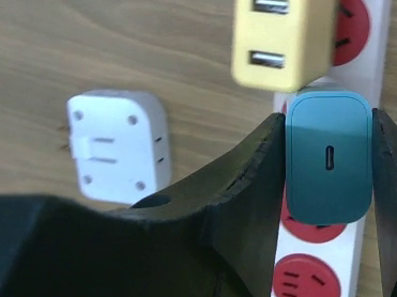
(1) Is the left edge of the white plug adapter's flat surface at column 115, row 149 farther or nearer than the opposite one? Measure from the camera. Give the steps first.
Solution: Normal (right, down, forward): (-0.49, 0.36, -0.79)
Result: farther
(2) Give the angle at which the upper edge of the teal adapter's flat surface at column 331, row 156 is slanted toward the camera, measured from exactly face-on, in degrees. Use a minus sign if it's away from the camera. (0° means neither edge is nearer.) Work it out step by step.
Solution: Normal (right, down, forward): (-0.29, 0.19, -0.94)
Result: 12
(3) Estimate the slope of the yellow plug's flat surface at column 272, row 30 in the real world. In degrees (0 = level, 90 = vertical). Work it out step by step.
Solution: Normal (right, down, forward): (-0.50, 0.34, -0.80)
Up: (-0.50, 0.36, -0.79)
Result: 1 degree
